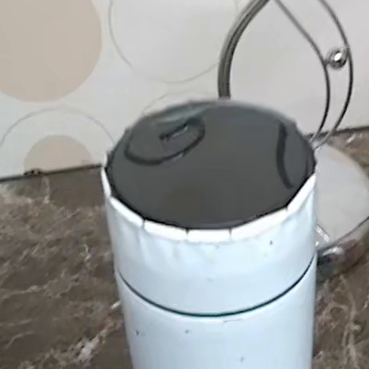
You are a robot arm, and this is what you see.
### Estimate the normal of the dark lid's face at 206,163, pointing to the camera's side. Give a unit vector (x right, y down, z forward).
x=-0.07, y=-0.79, z=-0.61

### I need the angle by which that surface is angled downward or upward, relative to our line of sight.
53 degrees up

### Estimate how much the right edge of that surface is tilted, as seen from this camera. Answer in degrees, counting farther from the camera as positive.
-5

